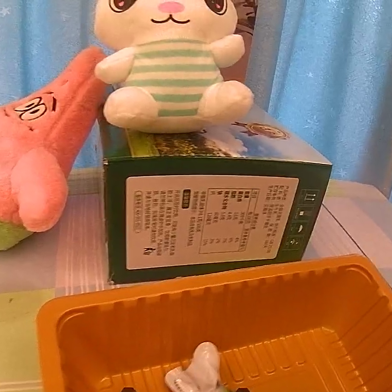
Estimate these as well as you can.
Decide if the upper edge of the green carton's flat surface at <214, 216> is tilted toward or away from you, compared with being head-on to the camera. toward
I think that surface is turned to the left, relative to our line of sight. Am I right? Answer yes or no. no
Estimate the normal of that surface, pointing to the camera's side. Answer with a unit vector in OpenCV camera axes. [0.26, 0.46, -0.85]
